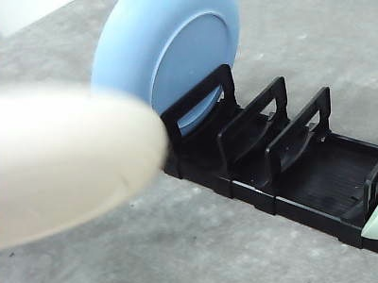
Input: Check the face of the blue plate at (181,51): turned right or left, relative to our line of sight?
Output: right
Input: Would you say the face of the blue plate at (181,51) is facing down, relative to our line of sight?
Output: yep
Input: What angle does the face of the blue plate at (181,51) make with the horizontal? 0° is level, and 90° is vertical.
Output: 69 degrees
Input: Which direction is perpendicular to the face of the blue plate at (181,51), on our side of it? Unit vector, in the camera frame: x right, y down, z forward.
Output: (0.75, 0.50, -0.43)
